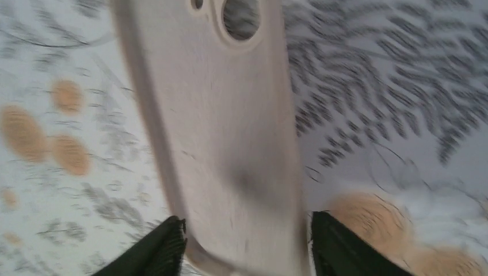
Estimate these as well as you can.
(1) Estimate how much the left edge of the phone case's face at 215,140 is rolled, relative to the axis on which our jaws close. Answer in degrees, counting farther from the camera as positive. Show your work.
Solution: Normal (right, down, forward): [-0.31, 0.32, -0.90]
Line between the fingertips: [1.00, -0.01, -0.04]
Result: 16
